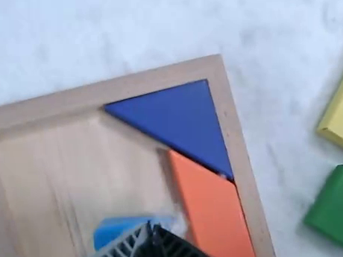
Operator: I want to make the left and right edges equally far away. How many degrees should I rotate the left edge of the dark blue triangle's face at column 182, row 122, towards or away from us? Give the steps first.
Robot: Normal (right, down, forward): [0.13, -0.08, -0.99]
Result: turn it 9 degrees away from us
